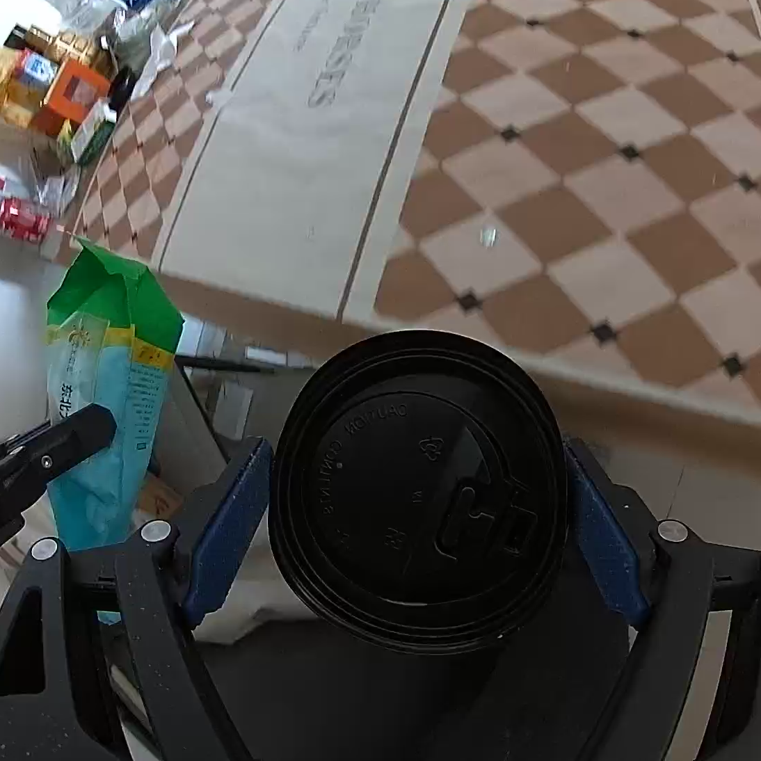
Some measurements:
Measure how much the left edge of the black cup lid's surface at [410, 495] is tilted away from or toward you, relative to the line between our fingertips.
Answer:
10° away from me
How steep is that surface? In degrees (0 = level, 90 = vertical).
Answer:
12°
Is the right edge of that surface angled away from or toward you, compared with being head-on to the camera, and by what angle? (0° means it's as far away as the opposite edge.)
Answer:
10° toward me
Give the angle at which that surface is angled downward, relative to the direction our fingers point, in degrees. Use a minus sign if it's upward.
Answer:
-29
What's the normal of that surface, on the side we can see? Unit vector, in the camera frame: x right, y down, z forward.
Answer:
[-0.24, -0.13, -0.96]
